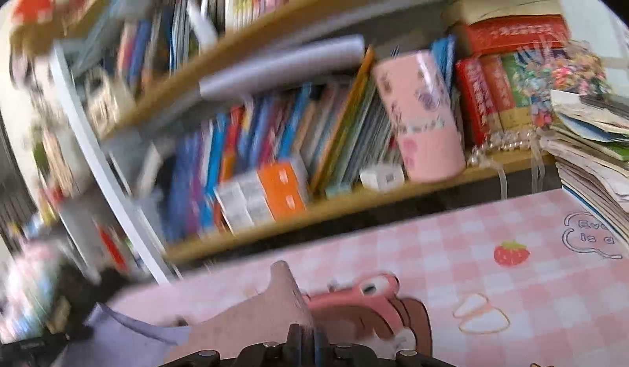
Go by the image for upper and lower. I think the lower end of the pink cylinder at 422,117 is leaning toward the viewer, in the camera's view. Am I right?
Nope

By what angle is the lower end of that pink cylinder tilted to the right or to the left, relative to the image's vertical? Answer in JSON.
{"direction": "right", "degrees": 18}

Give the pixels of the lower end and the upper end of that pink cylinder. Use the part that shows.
439,180 and 400,55

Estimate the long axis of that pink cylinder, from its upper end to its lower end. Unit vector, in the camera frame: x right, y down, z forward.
[0.39, 0.88, 0.28]

